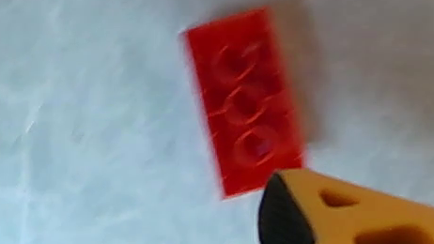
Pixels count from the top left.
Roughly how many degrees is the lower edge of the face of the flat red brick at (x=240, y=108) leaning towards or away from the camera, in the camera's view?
towards by 1 degree
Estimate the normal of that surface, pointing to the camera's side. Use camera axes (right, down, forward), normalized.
x=-0.02, y=0.00, z=-1.00
